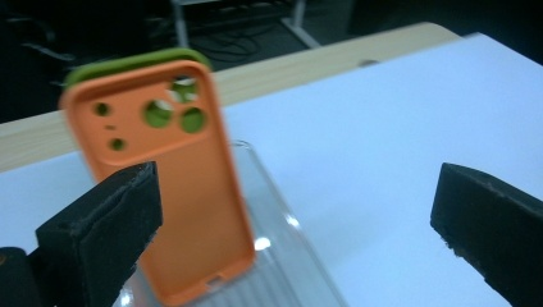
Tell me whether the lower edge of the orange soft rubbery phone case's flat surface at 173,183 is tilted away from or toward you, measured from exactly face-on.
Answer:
Away from me.
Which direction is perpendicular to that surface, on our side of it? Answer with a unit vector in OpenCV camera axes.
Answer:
[0.43, 0.26, -0.86]
